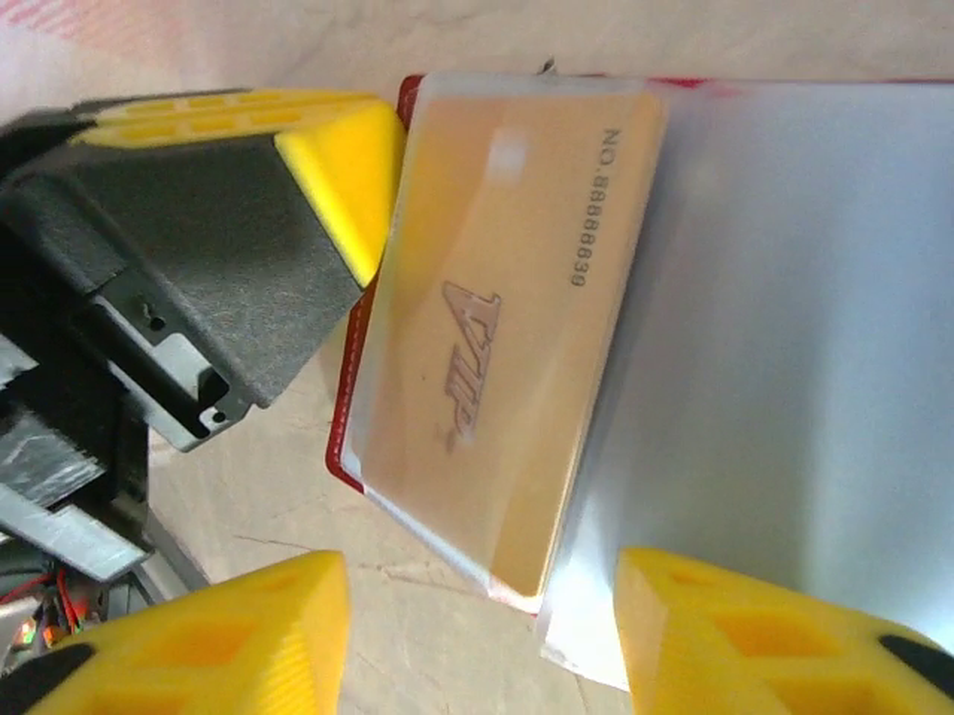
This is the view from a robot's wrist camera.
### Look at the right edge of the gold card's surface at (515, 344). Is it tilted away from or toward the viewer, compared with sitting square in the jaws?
toward the viewer

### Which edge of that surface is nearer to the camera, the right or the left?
the right edge

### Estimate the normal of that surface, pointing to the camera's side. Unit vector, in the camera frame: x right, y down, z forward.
(-0.69, 0.01, -0.72)

